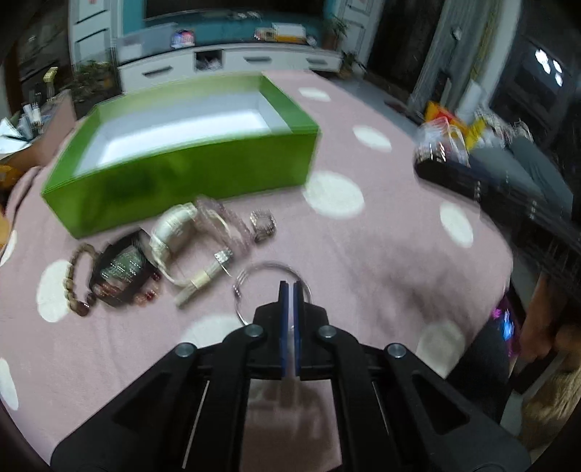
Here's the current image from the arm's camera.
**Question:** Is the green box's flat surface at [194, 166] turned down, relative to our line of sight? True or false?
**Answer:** true

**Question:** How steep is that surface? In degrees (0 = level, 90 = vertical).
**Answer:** 90°

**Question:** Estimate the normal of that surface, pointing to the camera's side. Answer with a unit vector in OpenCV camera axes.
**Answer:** x=0.36, y=0.80, z=-0.48

